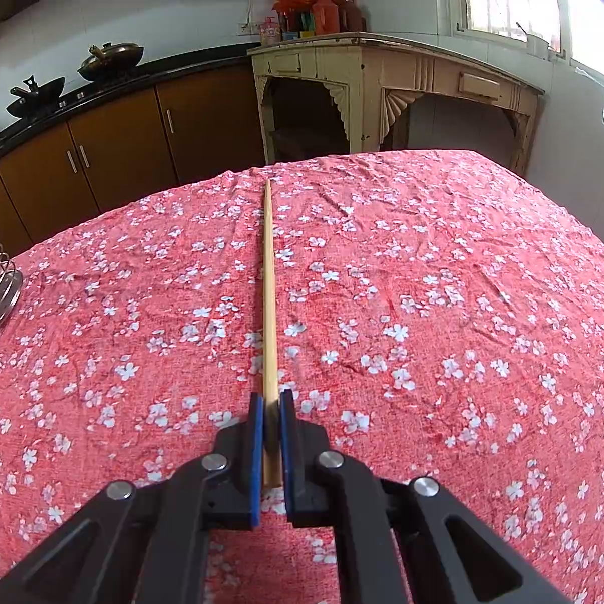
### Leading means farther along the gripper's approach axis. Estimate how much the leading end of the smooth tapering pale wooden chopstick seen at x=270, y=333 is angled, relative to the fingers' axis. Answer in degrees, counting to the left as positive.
1

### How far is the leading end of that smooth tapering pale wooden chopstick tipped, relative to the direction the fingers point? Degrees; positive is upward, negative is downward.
34

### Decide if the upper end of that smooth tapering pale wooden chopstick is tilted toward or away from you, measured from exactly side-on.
Away

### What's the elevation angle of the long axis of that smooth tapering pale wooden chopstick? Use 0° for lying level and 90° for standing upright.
1°

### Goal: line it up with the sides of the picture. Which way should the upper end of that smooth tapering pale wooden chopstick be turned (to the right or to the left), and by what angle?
Turn it right by 1°

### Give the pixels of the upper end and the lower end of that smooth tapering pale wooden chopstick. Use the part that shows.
x=268, y=180 and x=272, y=487

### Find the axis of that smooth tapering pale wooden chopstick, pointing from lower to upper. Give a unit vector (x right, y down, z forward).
[-0.08, -0.70, 0.71]

